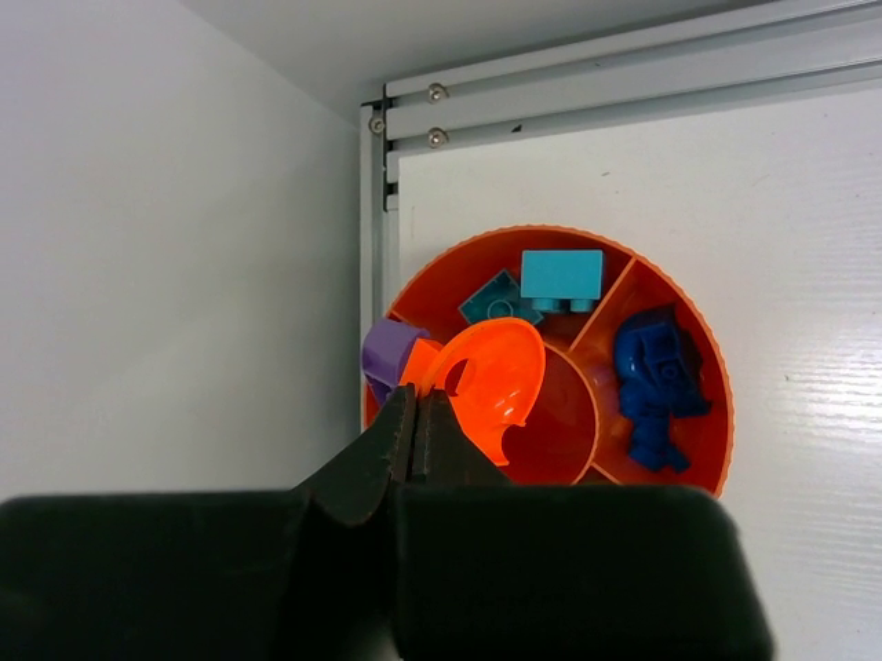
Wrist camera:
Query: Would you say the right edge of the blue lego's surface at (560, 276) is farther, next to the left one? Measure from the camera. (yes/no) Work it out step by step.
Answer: Normal (right, down, forward): [-0.39, 0.00, -0.92]
Result: no
